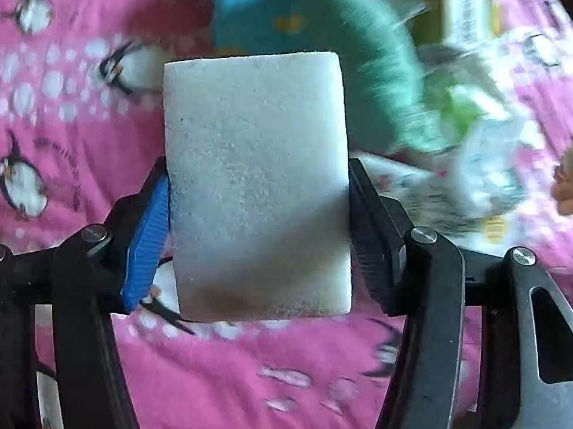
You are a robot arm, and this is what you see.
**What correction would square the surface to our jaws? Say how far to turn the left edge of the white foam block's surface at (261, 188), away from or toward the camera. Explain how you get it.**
Normal (right, down, forward): (0.06, 0.16, -0.98)
Line between the fingertips: (1.00, -0.01, 0.09)
Result: Turn it toward the camera by 2°

